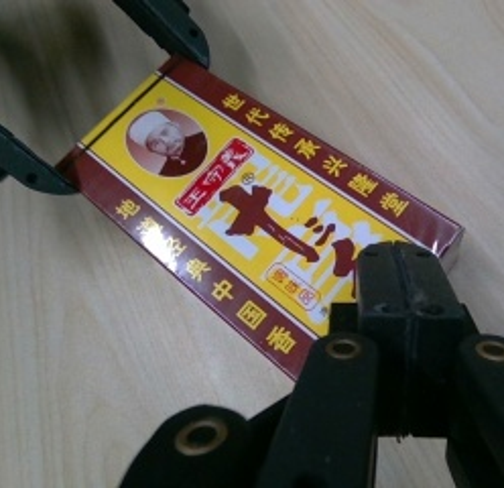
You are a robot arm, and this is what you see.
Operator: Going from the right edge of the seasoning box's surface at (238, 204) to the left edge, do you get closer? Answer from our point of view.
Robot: No
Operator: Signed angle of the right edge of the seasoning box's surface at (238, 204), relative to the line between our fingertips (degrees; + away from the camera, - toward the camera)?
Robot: -8
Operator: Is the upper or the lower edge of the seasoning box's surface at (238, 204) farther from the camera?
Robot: The upper edge
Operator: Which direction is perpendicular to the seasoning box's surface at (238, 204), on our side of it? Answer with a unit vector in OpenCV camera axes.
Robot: (-0.33, -0.38, -0.86)
